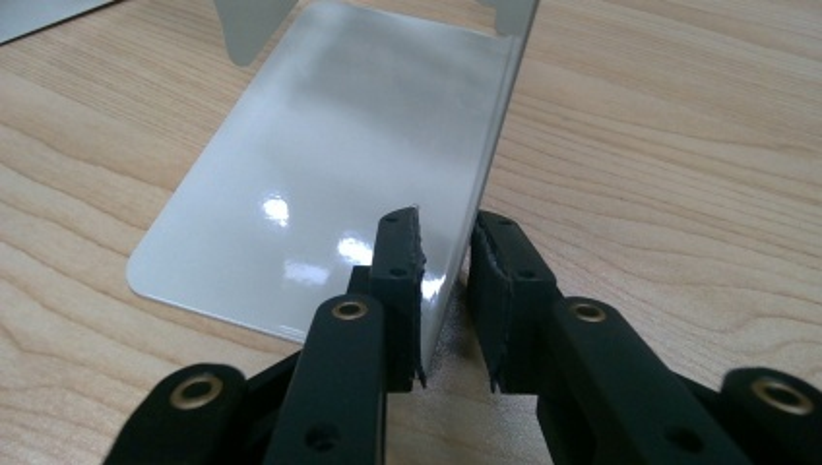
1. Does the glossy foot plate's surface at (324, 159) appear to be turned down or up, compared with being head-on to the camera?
Up
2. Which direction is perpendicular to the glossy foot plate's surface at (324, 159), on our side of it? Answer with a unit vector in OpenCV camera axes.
(0.02, -0.50, -0.87)
